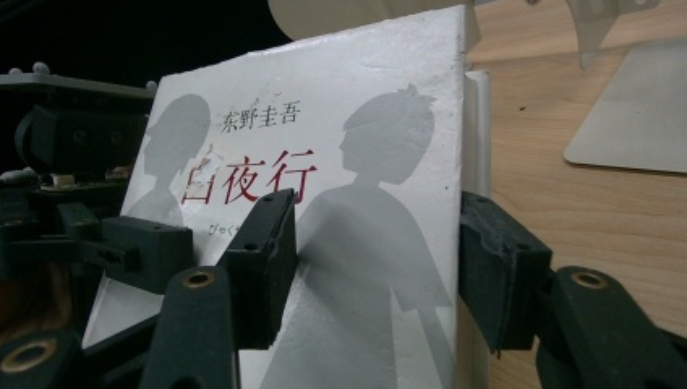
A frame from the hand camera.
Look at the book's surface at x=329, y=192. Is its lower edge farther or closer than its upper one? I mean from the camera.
Closer
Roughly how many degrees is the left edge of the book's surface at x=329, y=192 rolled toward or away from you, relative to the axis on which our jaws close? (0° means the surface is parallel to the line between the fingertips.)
Away from me by 25°
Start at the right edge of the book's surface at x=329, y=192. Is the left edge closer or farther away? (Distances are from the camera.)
Farther away
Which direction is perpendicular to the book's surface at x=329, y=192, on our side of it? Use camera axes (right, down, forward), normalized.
(-0.41, -0.31, -0.86)
